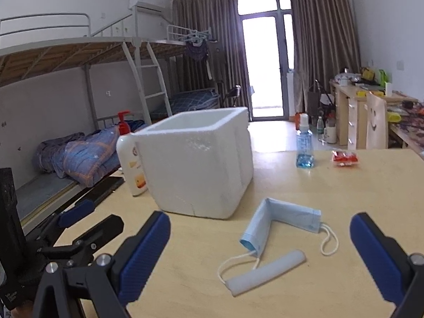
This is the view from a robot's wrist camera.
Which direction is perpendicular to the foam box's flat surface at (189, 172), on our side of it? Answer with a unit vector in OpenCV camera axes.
(-0.39, 0.40, -0.83)

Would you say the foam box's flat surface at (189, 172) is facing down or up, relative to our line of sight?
Down

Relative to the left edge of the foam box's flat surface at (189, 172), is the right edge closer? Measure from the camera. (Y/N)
Y

